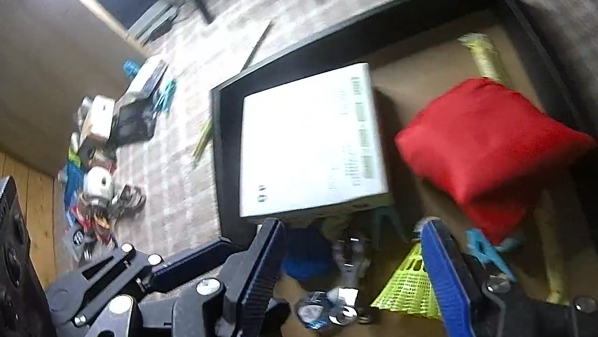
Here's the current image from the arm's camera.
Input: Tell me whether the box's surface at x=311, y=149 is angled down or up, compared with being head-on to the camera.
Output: Up.
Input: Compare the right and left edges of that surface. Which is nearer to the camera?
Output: Right.
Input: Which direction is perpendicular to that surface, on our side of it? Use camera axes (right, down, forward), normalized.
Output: (-0.51, -0.28, -0.81)
